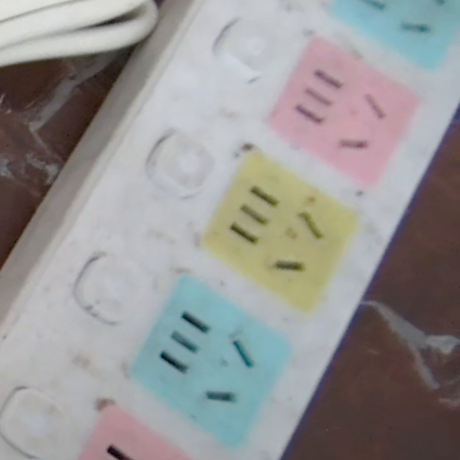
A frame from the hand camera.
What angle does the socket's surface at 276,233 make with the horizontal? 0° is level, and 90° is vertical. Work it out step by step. Normal (right, down, forward): [0.68, -0.28, -0.68]
Up: [0.68, -0.28, -0.68]
Result: 0 degrees.
